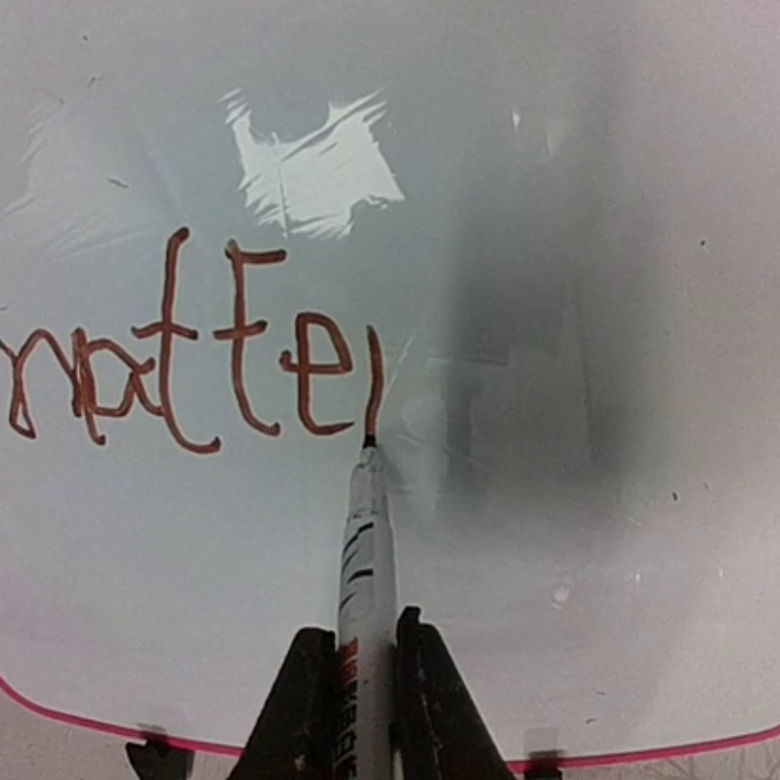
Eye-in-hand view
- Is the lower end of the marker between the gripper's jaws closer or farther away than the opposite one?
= Closer
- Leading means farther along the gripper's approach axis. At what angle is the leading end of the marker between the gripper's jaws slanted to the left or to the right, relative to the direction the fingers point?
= 0°
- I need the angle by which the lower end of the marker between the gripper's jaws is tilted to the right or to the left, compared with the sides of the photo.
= 1° right
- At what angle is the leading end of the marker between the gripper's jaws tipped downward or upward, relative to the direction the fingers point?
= 17° down
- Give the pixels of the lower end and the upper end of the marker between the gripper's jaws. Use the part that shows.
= <371, 779> and <366, 436>
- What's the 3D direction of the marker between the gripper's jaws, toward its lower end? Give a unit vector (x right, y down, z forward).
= (0.04, 0.26, -0.97)
